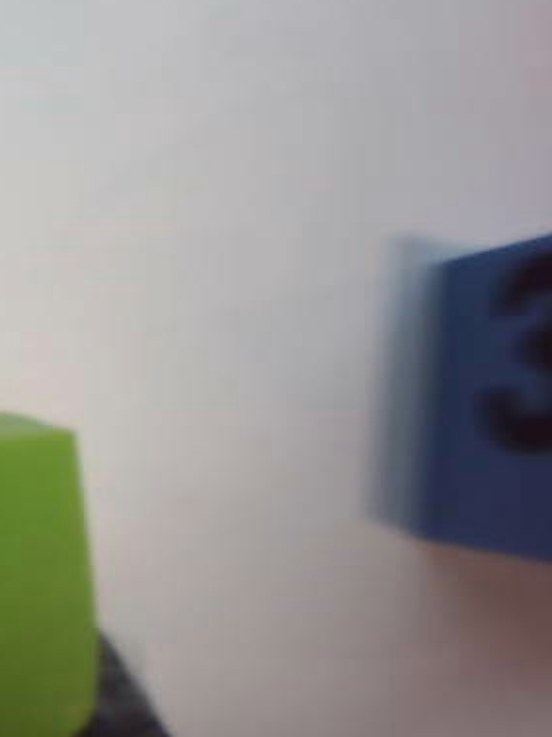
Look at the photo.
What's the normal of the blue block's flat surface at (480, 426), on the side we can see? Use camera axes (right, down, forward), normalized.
x=-0.89, y=-0.09, z=-0.45
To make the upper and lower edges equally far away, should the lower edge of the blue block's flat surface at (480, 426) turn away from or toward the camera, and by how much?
turn it away from the camera by 5°
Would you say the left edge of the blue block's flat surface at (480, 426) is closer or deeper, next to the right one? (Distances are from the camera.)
deeper
